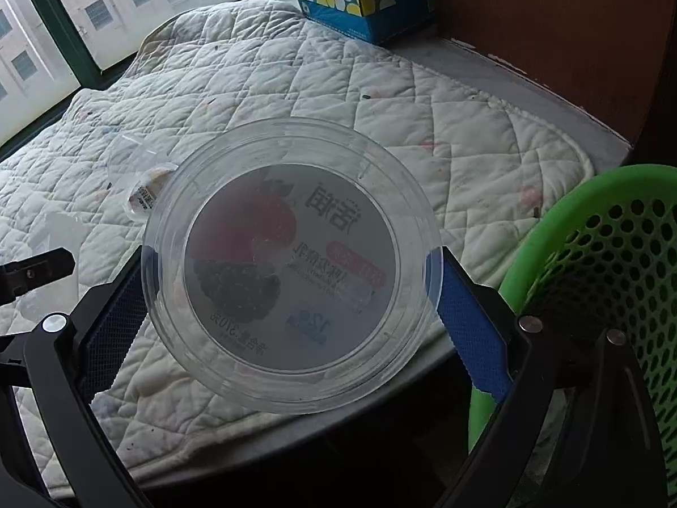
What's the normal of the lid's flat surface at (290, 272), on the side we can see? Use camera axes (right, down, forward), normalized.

(0.11, -0.06, -0.99)

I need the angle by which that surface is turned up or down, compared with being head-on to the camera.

0 degrees.

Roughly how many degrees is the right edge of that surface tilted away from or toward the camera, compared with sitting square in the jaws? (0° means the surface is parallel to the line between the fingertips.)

Toward the camera by 1 degree.

